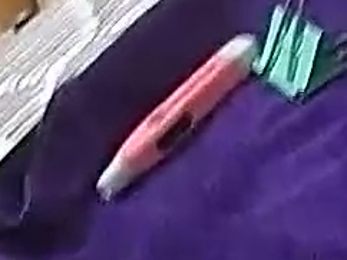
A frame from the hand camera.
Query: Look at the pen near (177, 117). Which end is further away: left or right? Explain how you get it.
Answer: Ends: left (100, 196); right (257, 42)
Axis, right to left (right, down, forward): x=-0.67, y=0.63, z=-0.39
Result: Right
